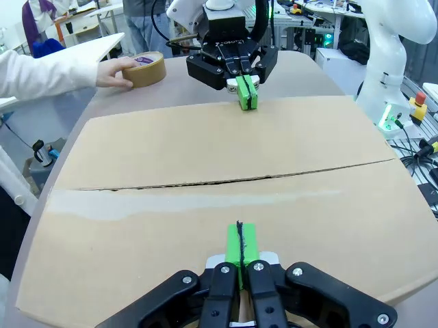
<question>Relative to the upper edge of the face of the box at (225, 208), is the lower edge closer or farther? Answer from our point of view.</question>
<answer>closer</answer>
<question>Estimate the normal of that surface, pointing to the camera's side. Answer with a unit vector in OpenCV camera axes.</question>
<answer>(-0.05, -0.72, -0.69)</answer>
